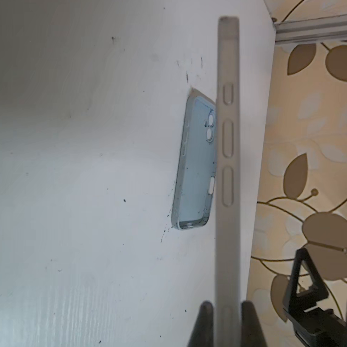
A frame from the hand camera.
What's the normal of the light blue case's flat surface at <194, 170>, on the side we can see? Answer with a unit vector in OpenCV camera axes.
[0.78, 0.13, -0.61]
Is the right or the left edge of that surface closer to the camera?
the left edge
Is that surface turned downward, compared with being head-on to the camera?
yes
